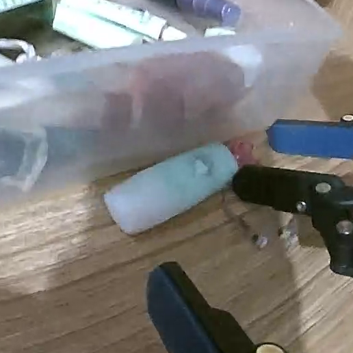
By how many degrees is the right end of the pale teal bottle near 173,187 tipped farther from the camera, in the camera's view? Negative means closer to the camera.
36
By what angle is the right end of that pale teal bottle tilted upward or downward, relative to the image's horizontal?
Up by 27°.
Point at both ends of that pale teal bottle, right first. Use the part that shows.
233,155 and 111,218
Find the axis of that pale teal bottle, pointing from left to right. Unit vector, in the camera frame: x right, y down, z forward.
x=0.73, y=-0.36, z=0.58
